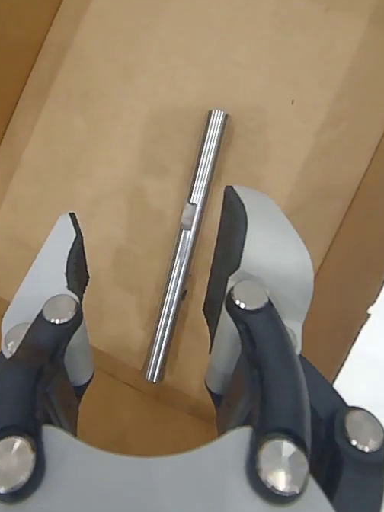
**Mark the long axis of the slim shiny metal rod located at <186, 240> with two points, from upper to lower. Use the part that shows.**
<218, 109> and <151, 382>

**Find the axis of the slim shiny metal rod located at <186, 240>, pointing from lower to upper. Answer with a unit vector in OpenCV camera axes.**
x=0.24, y=-0.96, z=-0.17

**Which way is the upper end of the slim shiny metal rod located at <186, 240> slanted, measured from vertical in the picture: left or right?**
Right

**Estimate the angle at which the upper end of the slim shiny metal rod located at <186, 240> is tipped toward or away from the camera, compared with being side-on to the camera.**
8 degrees toward

